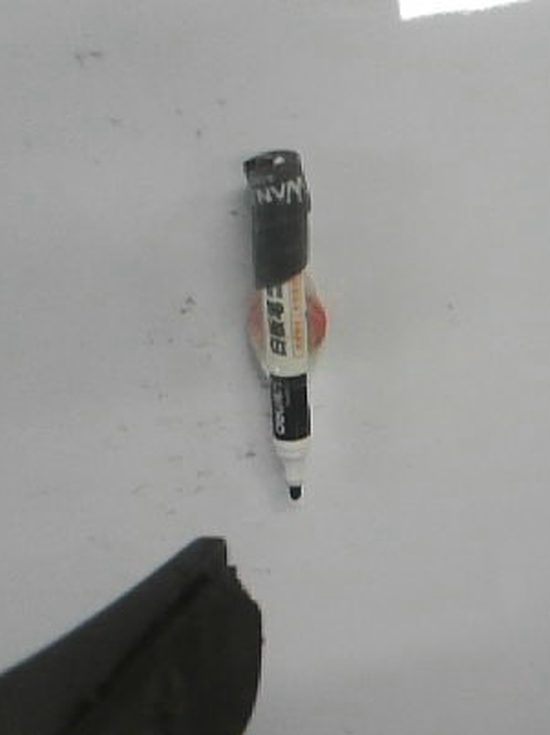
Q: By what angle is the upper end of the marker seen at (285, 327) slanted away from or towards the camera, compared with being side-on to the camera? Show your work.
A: Ends: upper (274, 150); lower (294, 498)
Axis, lower to upper (right, down, forward): [-0.05, -0.91, -0.41]
Result: Towards the camera by 23°.
